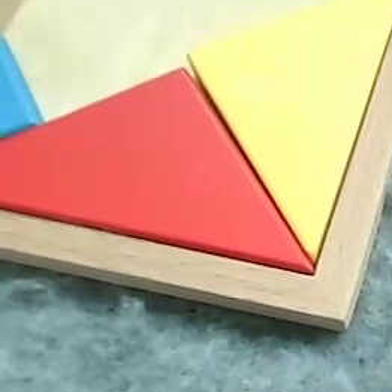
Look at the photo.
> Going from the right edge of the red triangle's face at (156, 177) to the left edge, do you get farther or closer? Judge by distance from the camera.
farther
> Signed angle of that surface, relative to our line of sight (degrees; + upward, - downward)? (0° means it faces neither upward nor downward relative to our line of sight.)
31
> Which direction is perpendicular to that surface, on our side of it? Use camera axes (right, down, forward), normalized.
[-0.23, -0.47, -0.85]
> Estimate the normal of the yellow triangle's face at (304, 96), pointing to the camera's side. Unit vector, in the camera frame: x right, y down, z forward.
[-0.22, -0.48, -0.85]
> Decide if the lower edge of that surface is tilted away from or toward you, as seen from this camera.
toward me
